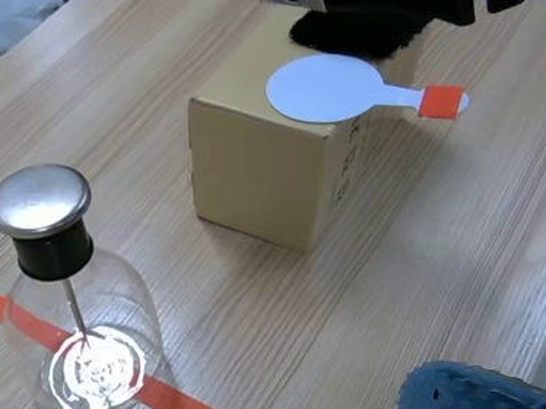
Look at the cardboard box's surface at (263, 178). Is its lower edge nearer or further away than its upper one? further away
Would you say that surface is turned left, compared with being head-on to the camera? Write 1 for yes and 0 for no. 1
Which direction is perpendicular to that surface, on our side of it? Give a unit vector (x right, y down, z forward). [-0.41, 0.61, -0.68]
